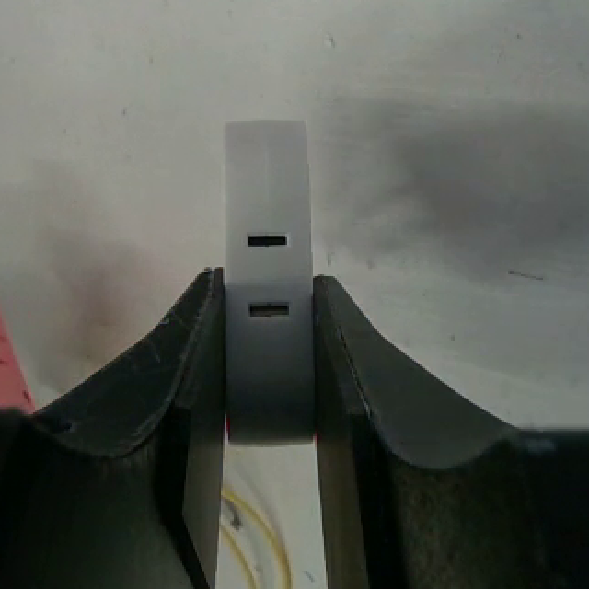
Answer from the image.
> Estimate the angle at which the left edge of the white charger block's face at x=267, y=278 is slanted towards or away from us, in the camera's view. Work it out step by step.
Normal (right, down, forward): (-0.01, -0.06, -1.00)
Result: Away from us by 2 deg
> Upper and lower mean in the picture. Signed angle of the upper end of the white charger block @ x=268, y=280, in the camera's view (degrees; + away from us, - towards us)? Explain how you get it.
Ends: upper x=263, y=123; lower x=274, y=443
Axis, lower to upper (right, down, forward): (-0.04, -1.00, 0.06)
Result: 5
